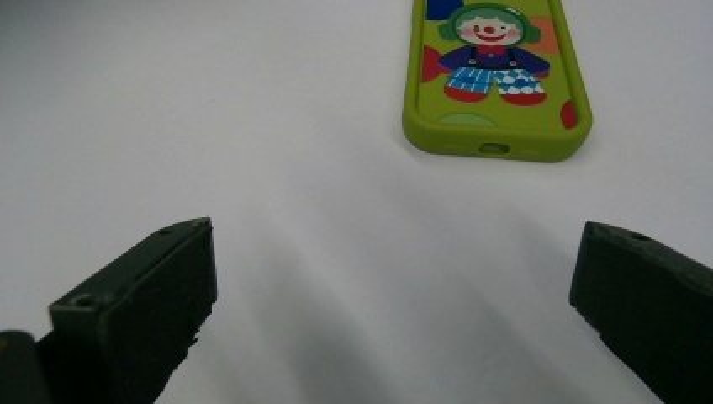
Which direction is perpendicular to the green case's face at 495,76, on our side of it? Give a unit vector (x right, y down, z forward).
(-0.07, -0.54, -0.84)
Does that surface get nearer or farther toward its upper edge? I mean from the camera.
Farther.
